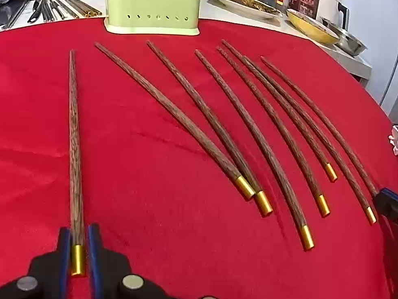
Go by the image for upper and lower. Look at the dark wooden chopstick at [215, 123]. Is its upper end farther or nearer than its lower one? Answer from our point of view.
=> Farther
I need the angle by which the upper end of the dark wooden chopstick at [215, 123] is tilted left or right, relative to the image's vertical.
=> 35° left
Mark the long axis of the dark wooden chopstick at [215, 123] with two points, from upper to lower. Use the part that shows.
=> [147, 41] and [269, 214]
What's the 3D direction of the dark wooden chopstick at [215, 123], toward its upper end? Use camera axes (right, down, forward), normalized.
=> [-0.42, -0.71, 0.57]
